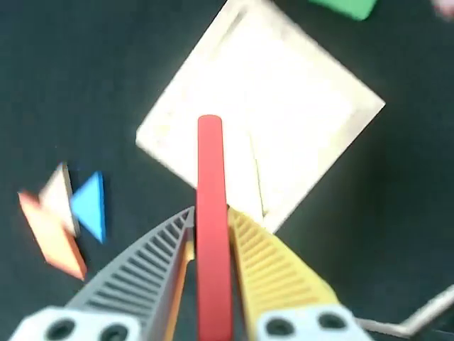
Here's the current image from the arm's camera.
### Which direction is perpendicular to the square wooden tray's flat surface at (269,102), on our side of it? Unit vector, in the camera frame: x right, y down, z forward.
[-0.07, 0.25, -0.96]

